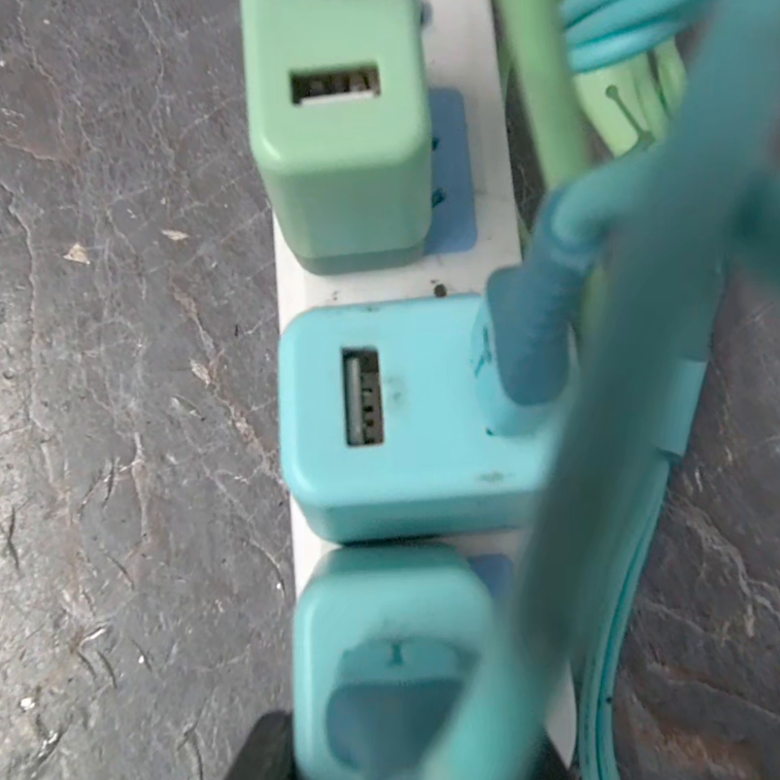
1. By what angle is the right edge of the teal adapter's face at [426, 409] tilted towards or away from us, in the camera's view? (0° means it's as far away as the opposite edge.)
towards by 1 degree
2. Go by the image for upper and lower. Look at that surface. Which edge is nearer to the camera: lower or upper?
lower
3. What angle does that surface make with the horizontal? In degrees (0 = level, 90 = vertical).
7 degrees
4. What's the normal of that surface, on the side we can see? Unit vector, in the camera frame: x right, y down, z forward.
(-0.06, -0.25, -0.97)
